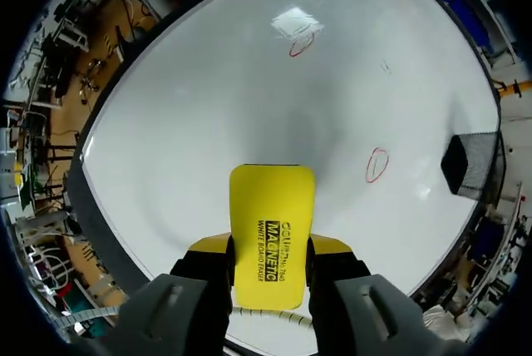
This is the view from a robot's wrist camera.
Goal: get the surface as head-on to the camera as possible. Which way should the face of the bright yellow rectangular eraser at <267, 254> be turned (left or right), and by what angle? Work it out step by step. Normal (right, down, forward): x=-0.01, y=0.04, z=-1.00
Result: 0°
